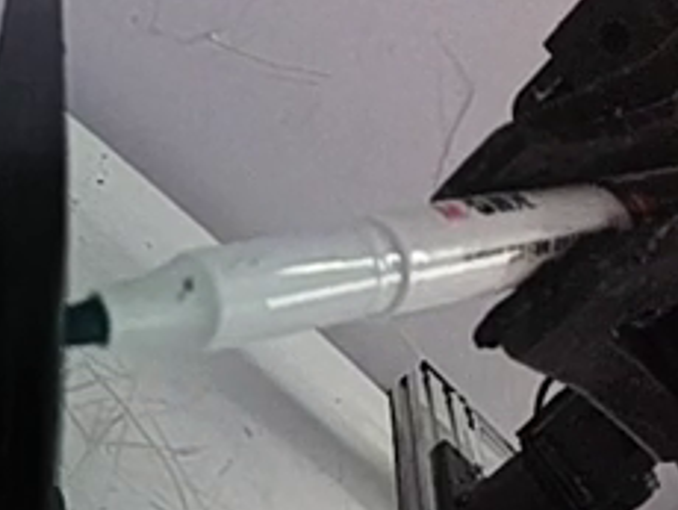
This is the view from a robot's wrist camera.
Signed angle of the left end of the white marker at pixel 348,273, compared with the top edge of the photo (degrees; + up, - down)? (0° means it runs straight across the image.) -14
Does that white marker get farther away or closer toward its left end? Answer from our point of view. closer
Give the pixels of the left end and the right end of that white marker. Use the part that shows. 66,342 and 630,203
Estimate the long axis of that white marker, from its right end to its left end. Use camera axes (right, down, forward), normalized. (-0.73, 0.17, -0.66)
